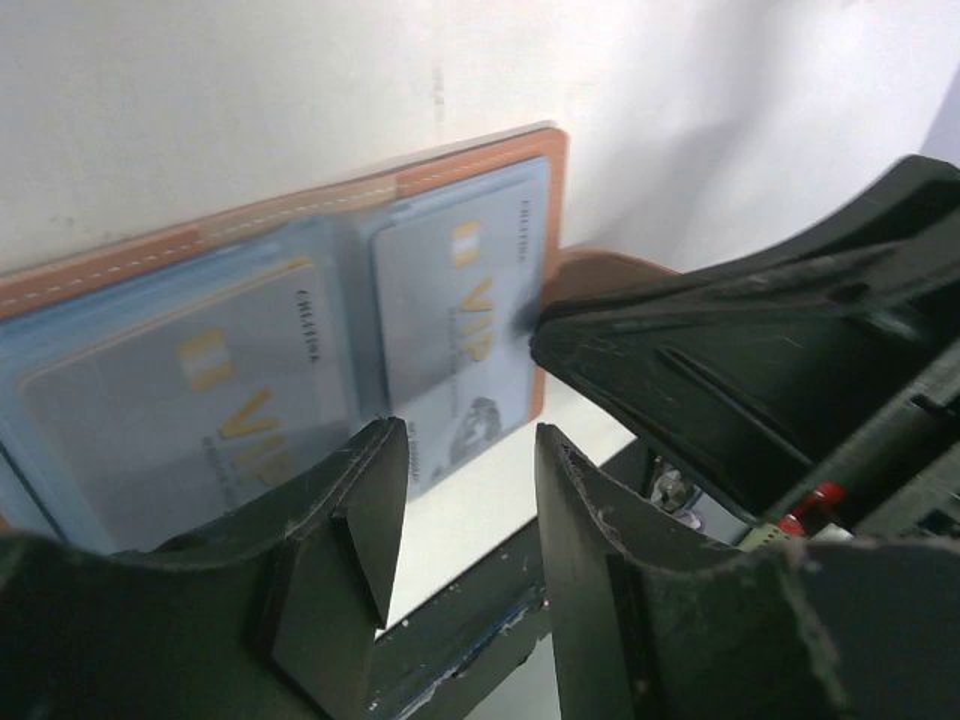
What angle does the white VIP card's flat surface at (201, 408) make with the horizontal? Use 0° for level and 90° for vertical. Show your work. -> Normal (right, down, forward): (0.67, 0.46, -0.59)
Up: (0.67, 0.45, -0.59)
Result: 1 degree.
